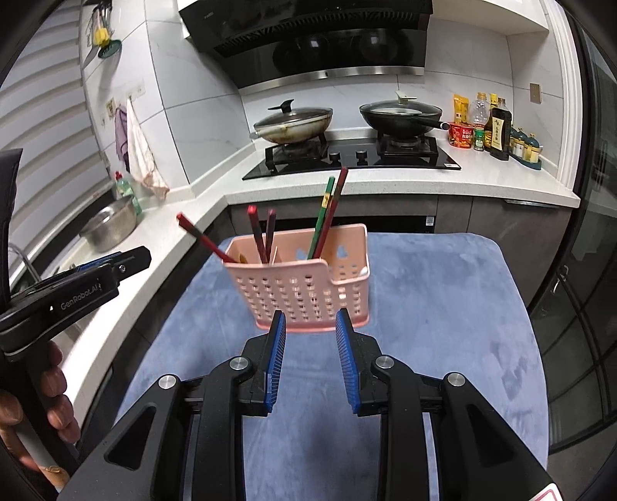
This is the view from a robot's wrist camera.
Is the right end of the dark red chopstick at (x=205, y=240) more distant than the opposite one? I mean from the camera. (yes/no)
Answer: Yes.
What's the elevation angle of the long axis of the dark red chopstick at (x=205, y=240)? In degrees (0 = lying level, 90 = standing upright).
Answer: 67°.
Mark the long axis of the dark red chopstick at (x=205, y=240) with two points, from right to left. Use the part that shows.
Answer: (x=235, y=265) and (x=176, y=215)
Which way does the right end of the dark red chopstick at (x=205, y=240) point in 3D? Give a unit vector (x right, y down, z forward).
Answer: x=0.27, y=0.46, z=0.85
